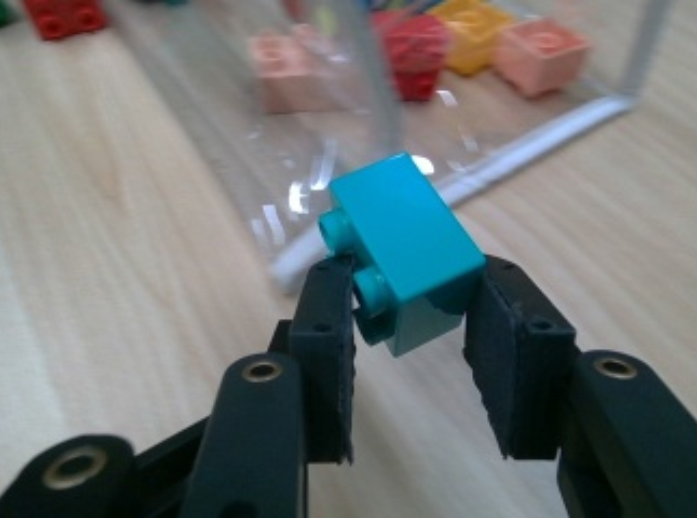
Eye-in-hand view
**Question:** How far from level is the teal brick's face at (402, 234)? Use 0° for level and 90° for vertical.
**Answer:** 7°

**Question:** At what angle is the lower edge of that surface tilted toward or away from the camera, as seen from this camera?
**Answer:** Toward by 33°

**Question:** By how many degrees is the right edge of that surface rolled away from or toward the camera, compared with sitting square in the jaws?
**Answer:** Toward by 1°

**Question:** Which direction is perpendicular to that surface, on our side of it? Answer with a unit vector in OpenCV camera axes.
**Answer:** (-0.05, -0.50, -0.86)

